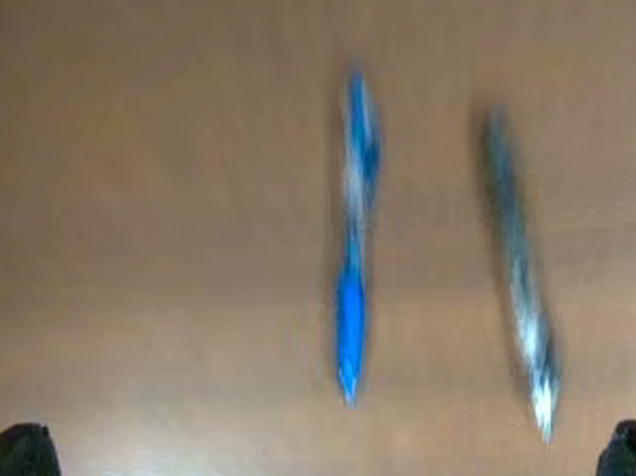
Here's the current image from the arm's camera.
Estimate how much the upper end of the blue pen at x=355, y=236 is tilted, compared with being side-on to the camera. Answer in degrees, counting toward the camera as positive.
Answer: 6
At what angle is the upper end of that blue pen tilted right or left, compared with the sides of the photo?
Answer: Right by 3 degrees.
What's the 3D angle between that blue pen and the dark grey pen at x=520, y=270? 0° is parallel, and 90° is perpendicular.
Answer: 15 degrees.
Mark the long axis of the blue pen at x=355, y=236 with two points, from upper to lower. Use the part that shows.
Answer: x=364, y=71 and x=345, y=404
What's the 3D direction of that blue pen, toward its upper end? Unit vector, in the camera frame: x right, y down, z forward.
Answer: (0.05, -0.99, -0.10)
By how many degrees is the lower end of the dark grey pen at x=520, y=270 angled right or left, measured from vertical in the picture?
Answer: Right by 12 degrees.
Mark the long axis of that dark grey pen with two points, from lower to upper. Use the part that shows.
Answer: x=554, y=439 and x=487, y=109
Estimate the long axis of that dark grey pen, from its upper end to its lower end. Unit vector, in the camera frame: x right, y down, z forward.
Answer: (0.21, 0.98, 0.04)
